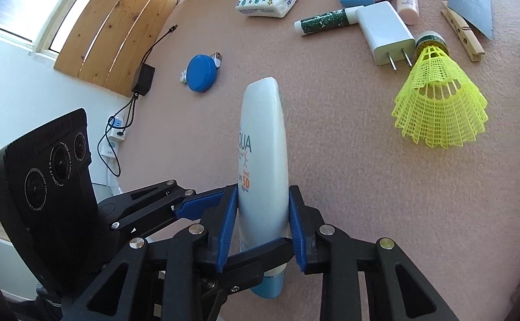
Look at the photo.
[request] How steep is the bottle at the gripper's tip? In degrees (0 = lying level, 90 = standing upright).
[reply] 10°
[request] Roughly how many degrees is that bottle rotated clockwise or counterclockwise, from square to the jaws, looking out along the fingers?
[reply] 0°
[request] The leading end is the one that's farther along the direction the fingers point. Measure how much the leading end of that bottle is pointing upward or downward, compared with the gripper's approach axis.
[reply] upward by 71°
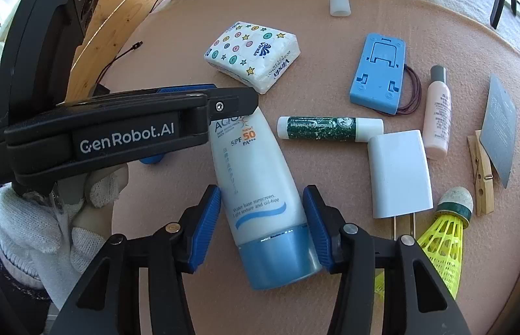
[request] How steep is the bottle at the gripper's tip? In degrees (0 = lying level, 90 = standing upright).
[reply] 8°
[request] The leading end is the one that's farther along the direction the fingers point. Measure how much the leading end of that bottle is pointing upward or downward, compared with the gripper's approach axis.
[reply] upward by 38°
